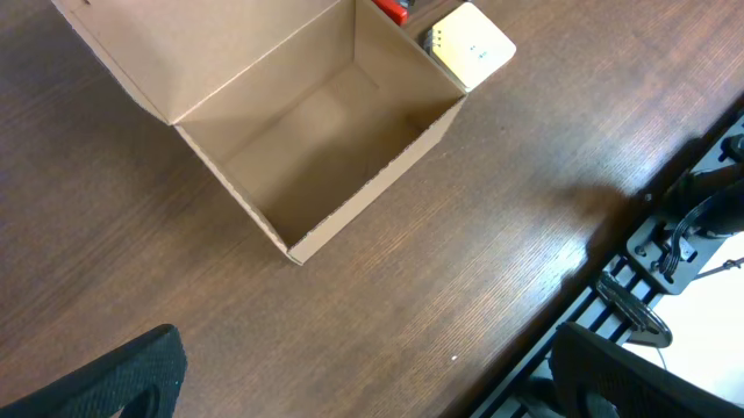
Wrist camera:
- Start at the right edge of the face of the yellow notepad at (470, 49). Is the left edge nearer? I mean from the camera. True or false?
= true
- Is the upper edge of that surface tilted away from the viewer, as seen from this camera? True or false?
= true
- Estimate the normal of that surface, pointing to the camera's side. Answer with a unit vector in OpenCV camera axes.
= (0.11, -0.17, -0.98)
